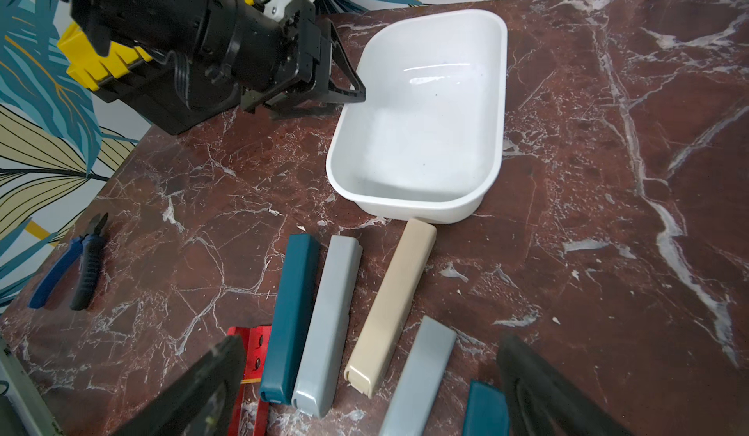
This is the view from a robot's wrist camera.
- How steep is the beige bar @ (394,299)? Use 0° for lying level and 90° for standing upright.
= 4 deg
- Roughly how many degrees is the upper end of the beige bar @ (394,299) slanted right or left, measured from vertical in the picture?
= 22 deg right
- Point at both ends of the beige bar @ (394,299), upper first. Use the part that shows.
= (425,222) and (357,390)
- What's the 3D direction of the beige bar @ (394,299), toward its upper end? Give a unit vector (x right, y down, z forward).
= (0.43, -0.88, 0.20)
